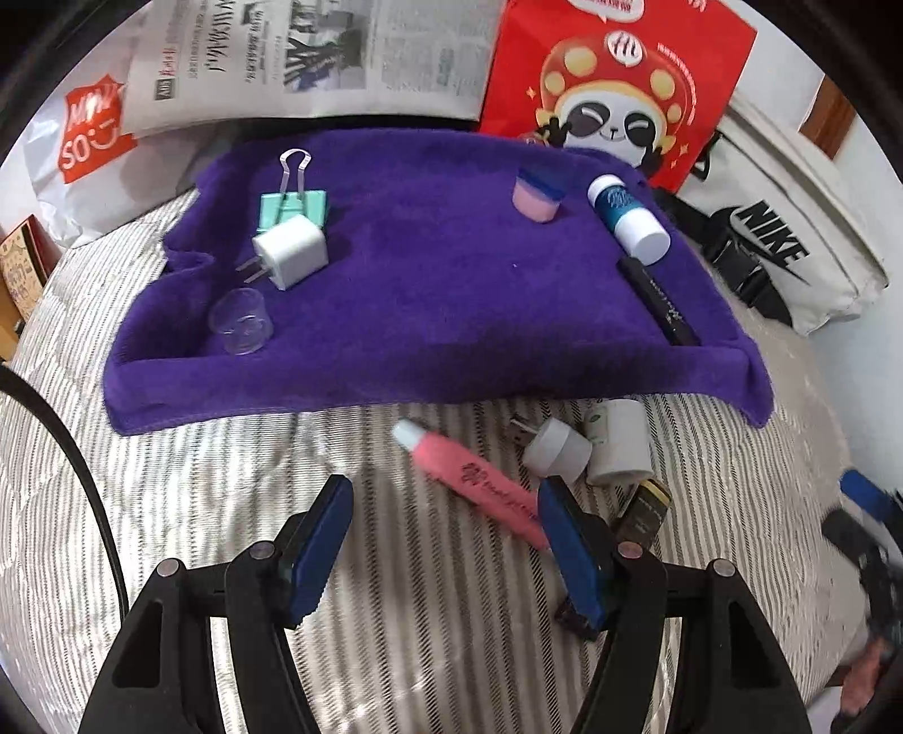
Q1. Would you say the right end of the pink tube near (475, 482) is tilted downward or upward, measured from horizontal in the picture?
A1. downward

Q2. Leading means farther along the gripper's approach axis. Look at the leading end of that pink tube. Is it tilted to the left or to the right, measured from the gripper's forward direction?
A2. to the left

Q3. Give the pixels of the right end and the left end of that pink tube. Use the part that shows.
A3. (554, 538) and (397, 422)

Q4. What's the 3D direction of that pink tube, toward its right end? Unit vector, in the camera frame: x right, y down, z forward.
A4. x=0.80, y=0.57, z=-0.20

